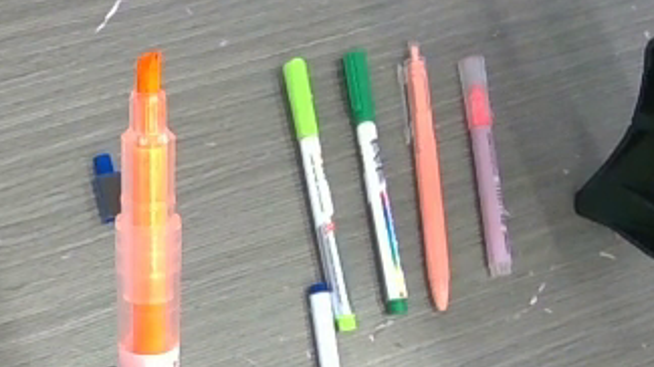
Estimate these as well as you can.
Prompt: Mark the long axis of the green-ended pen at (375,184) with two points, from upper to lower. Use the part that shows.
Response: (351,51) and (399,314)

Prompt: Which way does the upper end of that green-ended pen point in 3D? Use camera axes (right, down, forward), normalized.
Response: x=-0.18, y=-0.95, z=0.24

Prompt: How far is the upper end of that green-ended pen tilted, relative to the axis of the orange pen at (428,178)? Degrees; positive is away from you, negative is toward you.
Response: -3

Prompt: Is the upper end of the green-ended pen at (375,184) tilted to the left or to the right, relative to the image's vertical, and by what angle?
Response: To the left by 11 degrees.

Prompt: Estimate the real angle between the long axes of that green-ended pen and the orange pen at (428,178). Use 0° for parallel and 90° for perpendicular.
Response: 5 degrees.

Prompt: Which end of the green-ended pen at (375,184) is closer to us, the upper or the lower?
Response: The lower end.

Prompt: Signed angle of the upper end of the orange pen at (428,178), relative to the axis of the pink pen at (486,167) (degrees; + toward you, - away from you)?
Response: -1

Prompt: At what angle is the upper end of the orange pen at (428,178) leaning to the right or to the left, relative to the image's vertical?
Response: To the left by 7 degrees.

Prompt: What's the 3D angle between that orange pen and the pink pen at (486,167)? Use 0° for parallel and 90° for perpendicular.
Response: 1 degree.

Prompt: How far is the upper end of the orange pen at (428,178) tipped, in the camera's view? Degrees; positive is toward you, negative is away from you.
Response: -16

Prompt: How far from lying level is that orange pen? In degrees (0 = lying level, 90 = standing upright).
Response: 1 degree.

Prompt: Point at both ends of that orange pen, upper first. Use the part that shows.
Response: (412,43) and (443,309)

